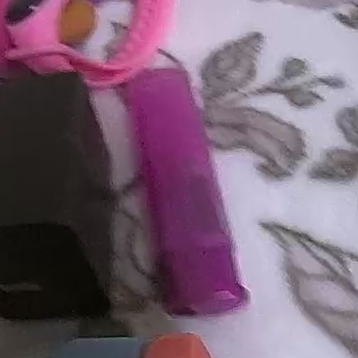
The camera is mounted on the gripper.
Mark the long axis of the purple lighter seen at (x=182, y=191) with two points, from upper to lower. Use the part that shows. (x=157, y=68) and (x=205, y=316)
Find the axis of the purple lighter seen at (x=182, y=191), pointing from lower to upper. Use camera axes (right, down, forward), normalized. (-0.15, -0.80, 0.59)
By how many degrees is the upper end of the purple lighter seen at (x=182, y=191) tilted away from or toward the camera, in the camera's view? Away from the camera by 37°
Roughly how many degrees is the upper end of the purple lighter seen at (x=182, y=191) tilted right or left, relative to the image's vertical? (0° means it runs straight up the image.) Left by 11°
